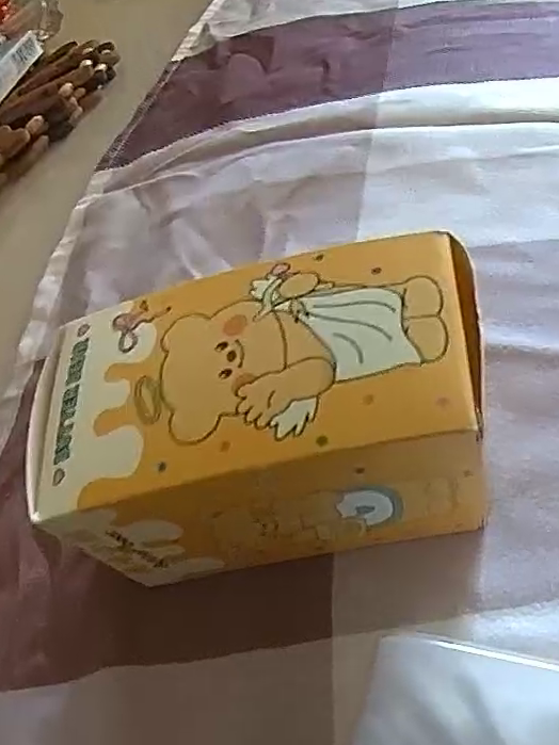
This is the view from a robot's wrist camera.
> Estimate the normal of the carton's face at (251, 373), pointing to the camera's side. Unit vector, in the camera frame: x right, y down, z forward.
x=-0.28, y=-0.54, z=-0.80
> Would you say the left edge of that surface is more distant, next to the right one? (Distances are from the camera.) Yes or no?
Yes
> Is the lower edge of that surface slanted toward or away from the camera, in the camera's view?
Toward the camera
